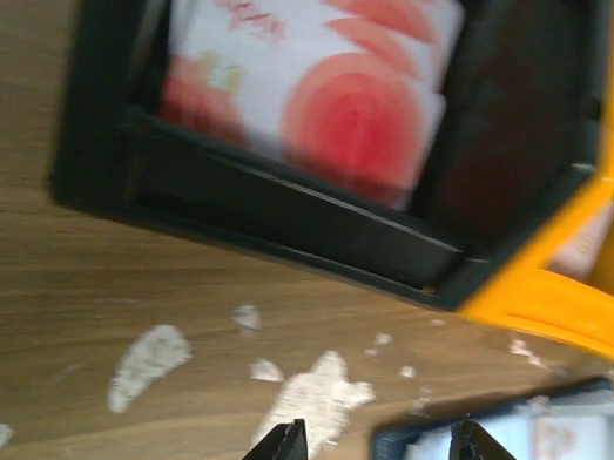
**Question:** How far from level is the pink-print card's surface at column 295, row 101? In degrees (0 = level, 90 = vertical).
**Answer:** 6°

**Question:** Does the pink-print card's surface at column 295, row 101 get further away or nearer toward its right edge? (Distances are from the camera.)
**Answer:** further away

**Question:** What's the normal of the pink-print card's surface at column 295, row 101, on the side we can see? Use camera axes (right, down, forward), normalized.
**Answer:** x=0.35, y=-0.06, z=-0.93

